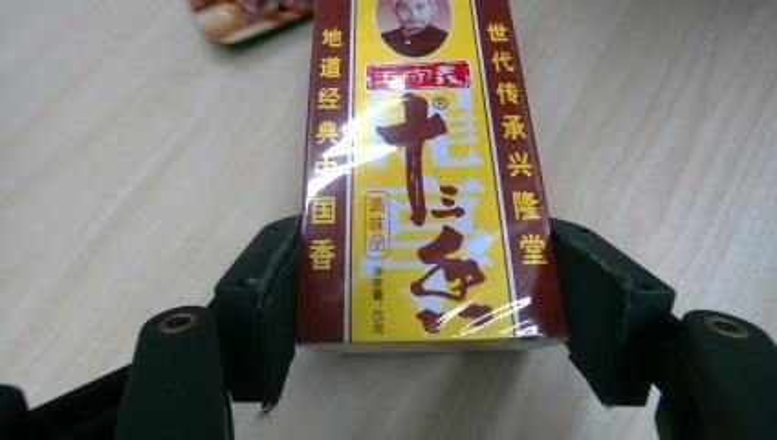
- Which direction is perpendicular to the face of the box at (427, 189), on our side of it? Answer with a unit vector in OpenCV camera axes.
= x=-0.02, y=-0.35, z=-0.93
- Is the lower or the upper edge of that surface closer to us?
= The lower edge.
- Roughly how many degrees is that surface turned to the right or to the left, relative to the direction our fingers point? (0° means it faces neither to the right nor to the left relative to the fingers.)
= To the left by 2 deg.
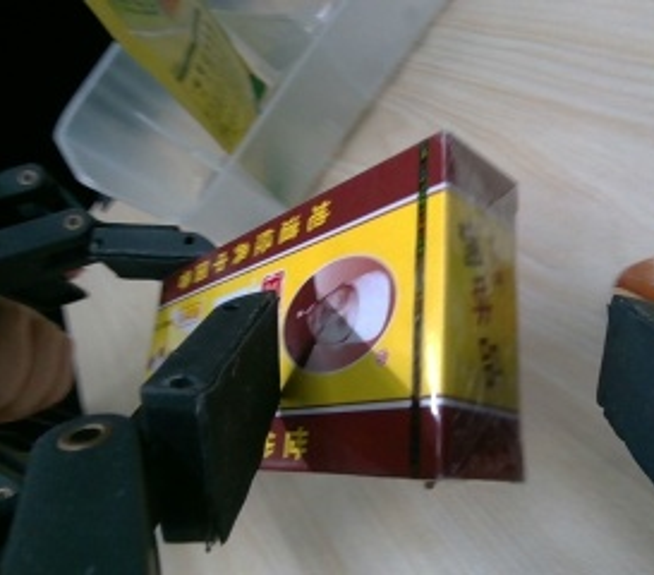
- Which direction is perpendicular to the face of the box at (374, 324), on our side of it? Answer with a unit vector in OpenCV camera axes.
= x=-0.75, y=-0.24, z=-0.62
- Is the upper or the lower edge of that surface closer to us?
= The lower edge.
